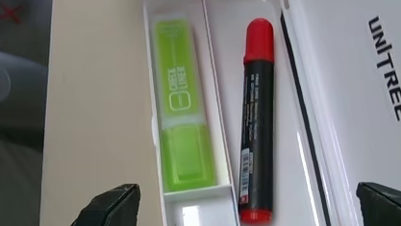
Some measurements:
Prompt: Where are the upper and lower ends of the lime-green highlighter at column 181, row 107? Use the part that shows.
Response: column 171, row 18 and column 191, row 189

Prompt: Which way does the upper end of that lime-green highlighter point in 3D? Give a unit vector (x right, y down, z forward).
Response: x=-0.11, y=-0.89, z=0.43

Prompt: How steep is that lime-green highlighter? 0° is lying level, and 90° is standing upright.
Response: 0°

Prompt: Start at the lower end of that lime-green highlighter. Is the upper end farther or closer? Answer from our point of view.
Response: Farther

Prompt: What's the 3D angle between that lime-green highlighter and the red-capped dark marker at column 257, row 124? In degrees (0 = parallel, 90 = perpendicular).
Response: 10°

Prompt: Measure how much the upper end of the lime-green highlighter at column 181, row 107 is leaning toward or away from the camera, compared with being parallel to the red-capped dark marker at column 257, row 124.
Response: Away from the camera by 1°

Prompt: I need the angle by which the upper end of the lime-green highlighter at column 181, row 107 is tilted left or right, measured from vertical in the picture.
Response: Left by 7°

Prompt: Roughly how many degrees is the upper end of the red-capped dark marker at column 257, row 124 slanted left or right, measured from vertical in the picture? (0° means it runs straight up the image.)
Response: Right by 1°

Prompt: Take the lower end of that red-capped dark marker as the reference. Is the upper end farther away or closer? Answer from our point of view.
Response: Farther away

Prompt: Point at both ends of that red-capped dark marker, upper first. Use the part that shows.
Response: column 259, row 18 and column 255, row 224

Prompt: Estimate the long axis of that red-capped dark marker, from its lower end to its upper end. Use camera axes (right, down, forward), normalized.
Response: x=0.07, y=-0.90, z=0.43

